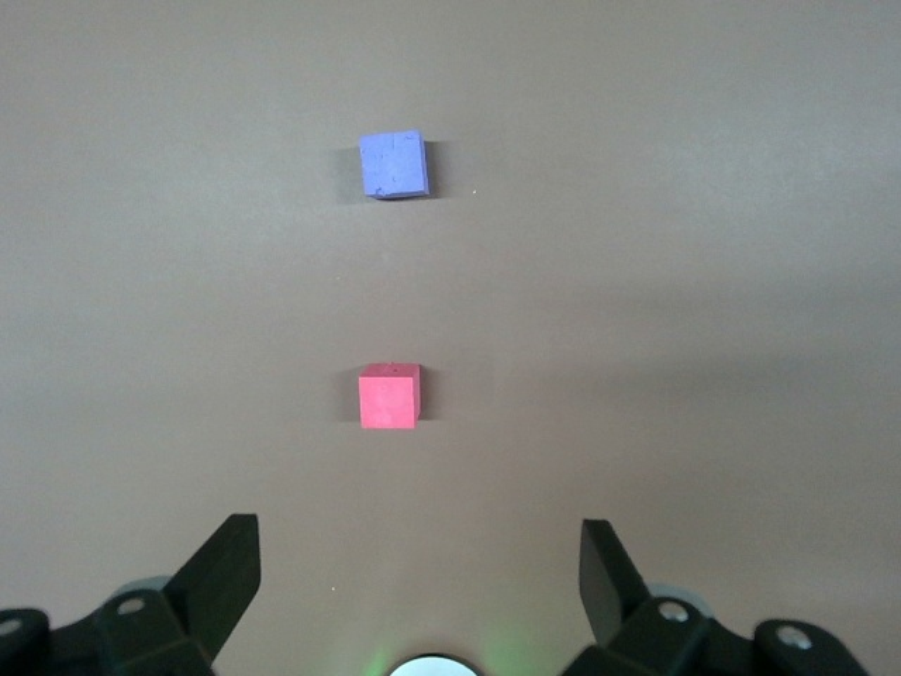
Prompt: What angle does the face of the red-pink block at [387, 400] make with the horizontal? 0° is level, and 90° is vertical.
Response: 3 degrees

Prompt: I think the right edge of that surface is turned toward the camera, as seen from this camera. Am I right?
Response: yes

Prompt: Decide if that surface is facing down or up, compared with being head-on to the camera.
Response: down

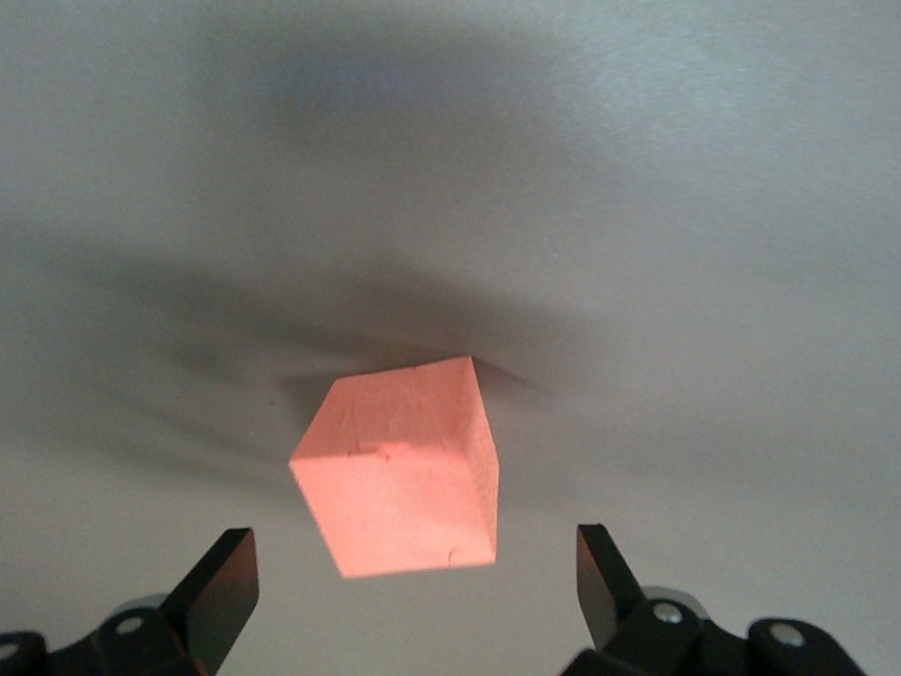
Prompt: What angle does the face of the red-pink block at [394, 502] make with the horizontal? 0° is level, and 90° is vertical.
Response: 2 degrees

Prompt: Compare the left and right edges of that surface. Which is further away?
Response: left

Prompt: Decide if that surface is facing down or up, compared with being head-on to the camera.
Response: down

